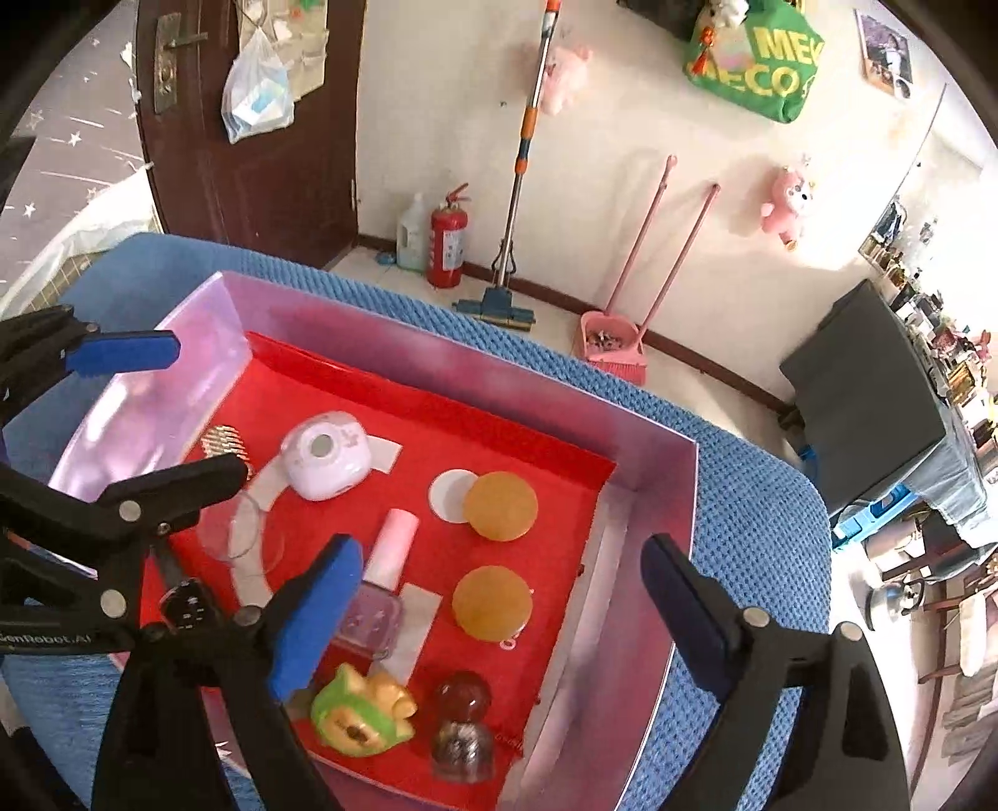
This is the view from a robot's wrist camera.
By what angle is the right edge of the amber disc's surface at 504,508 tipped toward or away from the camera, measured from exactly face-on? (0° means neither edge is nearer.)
Away from the camera by 5°
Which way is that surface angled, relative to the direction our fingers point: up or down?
Up
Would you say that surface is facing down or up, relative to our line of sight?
Up
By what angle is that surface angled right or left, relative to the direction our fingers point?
Right by 6°
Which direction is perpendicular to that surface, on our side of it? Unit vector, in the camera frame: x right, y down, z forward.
[0.07, -0.50, -0.86]
